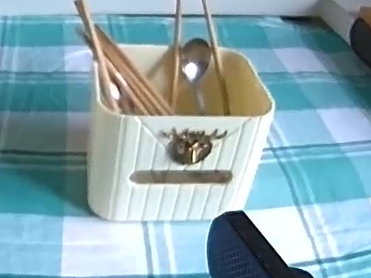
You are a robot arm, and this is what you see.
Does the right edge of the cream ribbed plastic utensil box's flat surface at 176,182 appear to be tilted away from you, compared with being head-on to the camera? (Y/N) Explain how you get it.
Normal (right, down, forward): x=0.19, y=0.62, z=-0.76
Result: Y
